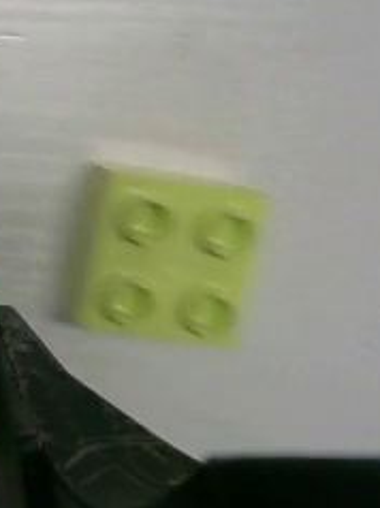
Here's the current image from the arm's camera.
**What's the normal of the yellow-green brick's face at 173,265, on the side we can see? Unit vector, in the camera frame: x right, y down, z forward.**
[0.35, 0.22, -0.91]

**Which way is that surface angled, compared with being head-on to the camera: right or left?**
Right

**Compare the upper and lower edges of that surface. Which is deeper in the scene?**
Lower

